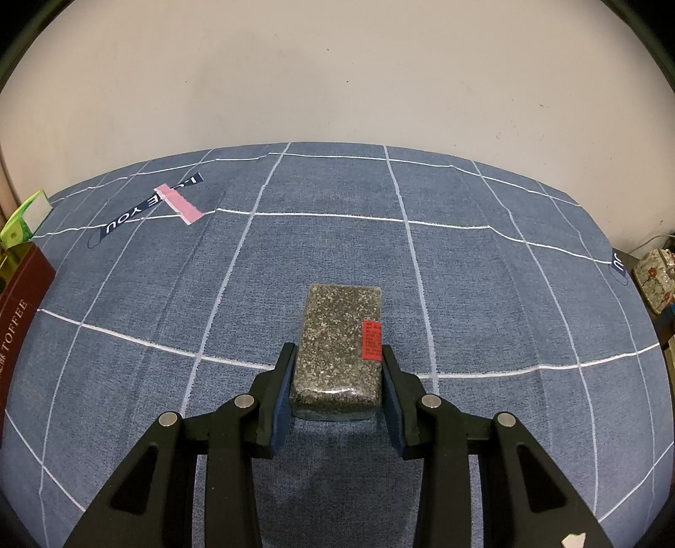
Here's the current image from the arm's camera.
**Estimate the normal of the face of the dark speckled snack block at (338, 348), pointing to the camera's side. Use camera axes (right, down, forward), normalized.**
(0.03, -0.66, -0.75)

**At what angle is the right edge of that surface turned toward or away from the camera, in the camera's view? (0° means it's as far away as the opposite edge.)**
2° away from the camera

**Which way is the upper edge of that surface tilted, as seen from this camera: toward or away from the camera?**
Away from the camera

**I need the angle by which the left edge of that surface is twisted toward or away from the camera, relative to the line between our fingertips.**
1° toward the camera

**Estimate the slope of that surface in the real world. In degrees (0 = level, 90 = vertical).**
1°

